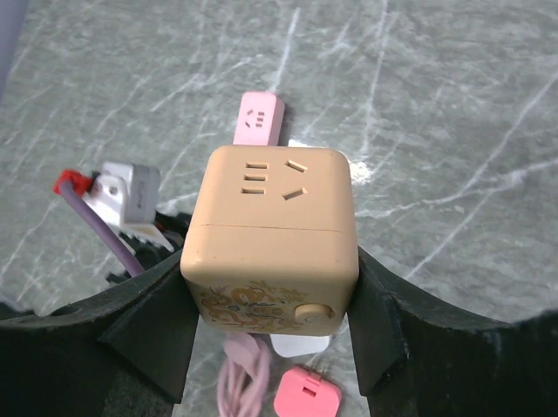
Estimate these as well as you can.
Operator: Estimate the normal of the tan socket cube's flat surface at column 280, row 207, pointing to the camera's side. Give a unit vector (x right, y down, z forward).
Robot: x=0.00, y=-0.64, z=-0.77
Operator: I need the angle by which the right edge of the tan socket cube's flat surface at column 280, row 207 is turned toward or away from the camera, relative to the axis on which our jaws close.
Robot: 1° away from the camera.
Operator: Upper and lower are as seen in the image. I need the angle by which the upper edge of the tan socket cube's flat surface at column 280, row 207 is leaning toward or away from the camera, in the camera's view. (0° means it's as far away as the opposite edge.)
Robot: 40° away from the camera.
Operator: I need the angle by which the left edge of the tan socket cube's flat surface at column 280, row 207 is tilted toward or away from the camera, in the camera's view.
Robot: 0°.
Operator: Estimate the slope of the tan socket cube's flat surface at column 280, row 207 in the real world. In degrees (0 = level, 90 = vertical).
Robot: 43°.
